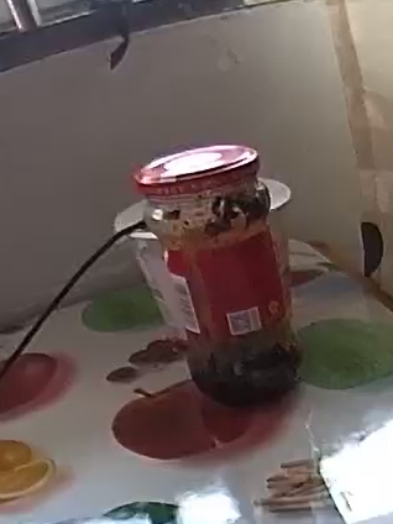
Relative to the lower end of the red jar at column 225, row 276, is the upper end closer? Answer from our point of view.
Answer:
yes
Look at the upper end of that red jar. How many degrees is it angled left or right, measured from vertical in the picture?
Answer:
left by 15°
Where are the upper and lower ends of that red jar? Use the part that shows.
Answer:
column 189, row 149 and column 256, row 405
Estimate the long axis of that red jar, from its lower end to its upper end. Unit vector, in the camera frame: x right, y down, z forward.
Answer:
x=-0.23, y=-0.91, z=-0.34
